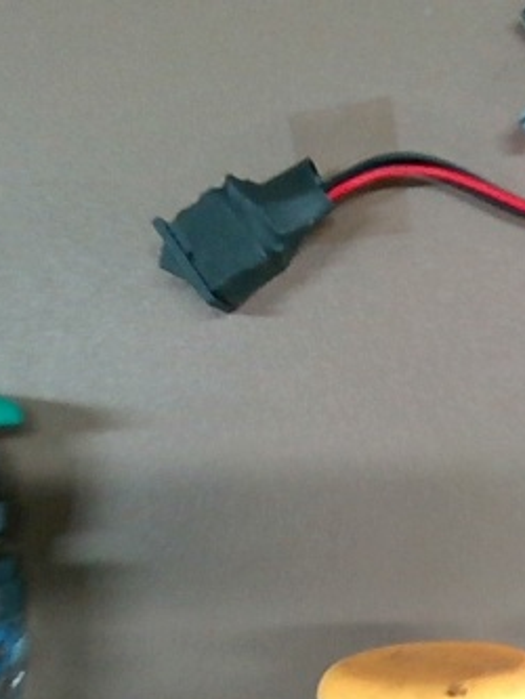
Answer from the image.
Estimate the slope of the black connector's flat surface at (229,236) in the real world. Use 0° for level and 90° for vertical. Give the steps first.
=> Normal (right, down, forward): (-0.30, -0.06, -0.95)
Up: (-0.31, -0.07, -0.95)
Result: 1°
